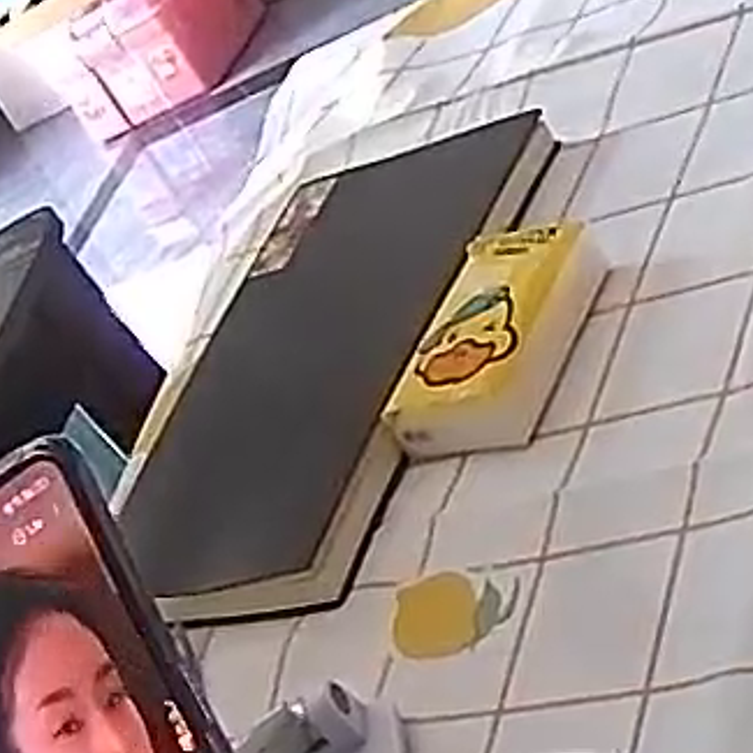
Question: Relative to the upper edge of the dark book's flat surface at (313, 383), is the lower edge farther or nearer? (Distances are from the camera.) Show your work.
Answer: Normal (right, down, forward): x=-0.60, y=-0.66, z=-0.45
Result: Nearer

